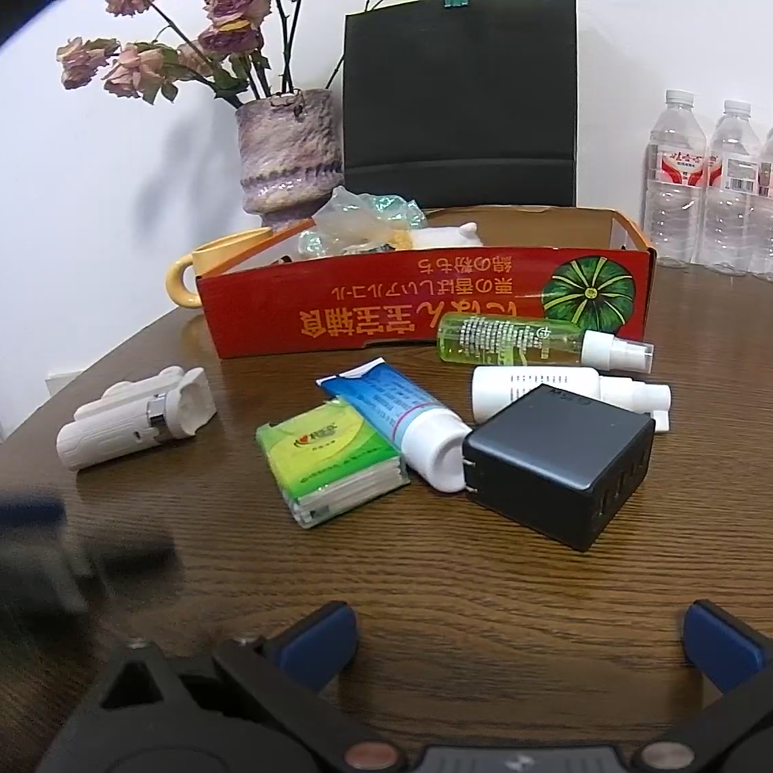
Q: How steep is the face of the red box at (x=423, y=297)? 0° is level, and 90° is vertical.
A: 86 degrees.
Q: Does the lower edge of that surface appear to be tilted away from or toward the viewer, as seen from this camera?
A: Away from the viewer.
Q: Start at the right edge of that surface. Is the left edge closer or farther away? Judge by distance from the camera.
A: Farther away.
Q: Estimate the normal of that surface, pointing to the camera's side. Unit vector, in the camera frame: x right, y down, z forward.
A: x=-0.27, y=0.52, z=-0.81
